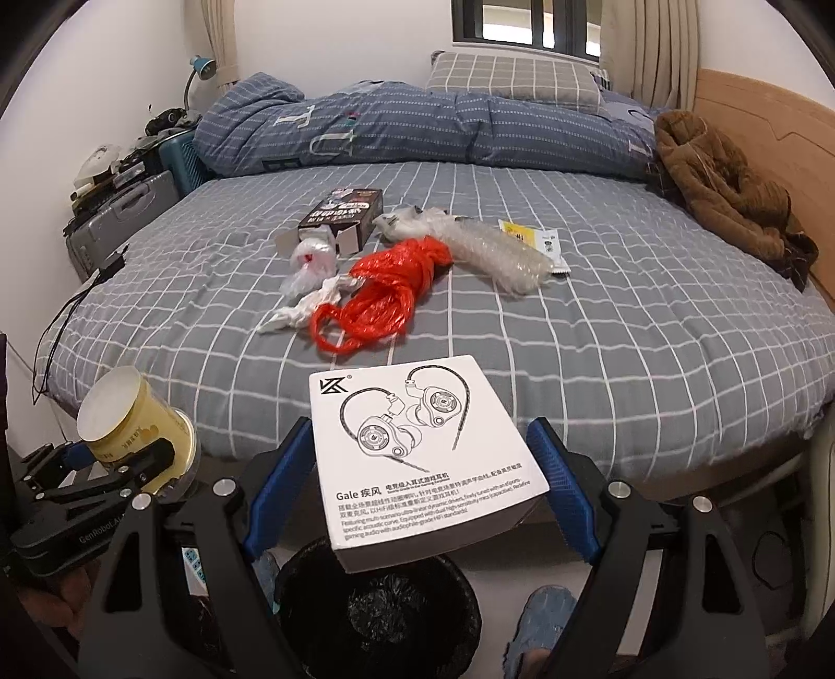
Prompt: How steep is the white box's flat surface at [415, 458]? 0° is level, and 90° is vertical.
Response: 6°

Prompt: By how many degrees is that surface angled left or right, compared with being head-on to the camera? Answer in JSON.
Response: {"direction": "right", "degrees": 5}

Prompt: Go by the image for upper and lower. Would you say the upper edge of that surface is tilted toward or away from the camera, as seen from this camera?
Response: away

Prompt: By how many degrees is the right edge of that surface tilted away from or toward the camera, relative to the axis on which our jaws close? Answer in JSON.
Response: {"direction": "away", "degrees": 5}

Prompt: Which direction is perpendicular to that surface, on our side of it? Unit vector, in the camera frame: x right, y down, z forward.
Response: x=0.08, y=-0.74, z=-0.67

